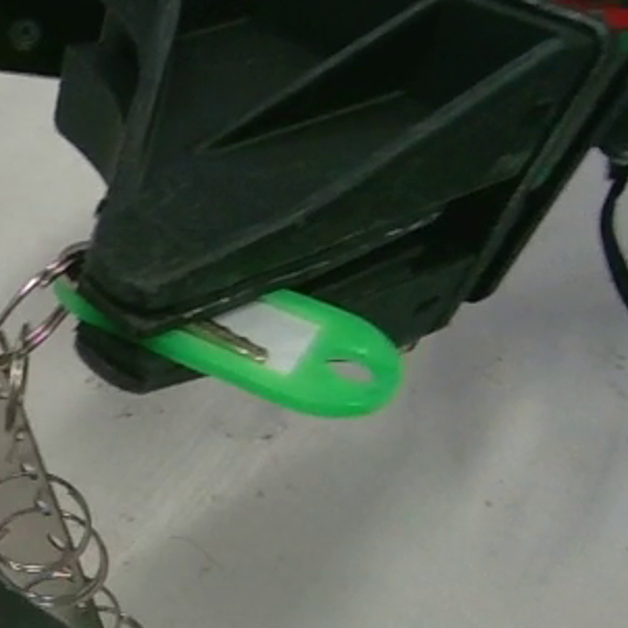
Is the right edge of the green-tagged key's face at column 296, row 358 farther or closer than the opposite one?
Farther
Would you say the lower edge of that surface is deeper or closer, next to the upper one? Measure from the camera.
Closer
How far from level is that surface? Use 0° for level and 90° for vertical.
4 deg
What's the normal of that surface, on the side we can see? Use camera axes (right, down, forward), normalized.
x=0.26, y=-0.72, z=-0.64
